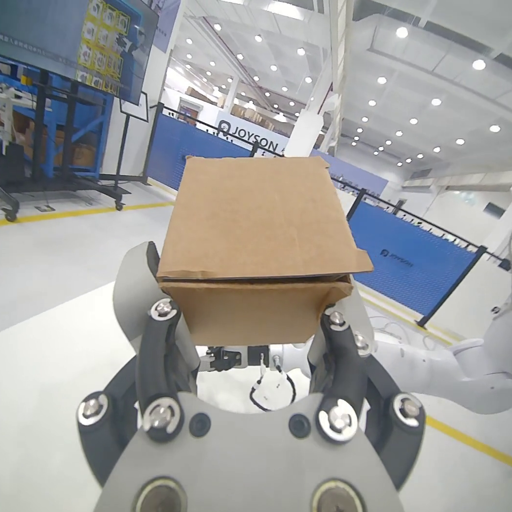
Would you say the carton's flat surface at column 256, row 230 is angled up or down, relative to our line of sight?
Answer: up
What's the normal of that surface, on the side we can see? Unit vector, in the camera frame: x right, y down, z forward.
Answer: x=0.06, y=-0.58, z=-0.81
